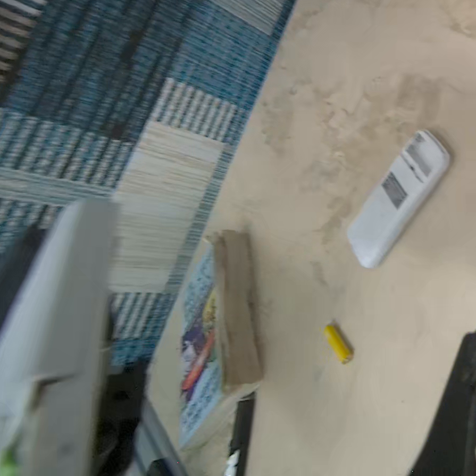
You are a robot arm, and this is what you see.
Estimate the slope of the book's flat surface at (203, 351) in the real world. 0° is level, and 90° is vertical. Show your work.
Normal (right, down, forward): x=-0.94, y=-0.13, z=-0.33
Up: x=-0.89, y=-0.19, z=-0.41
Result: 6 degrees.
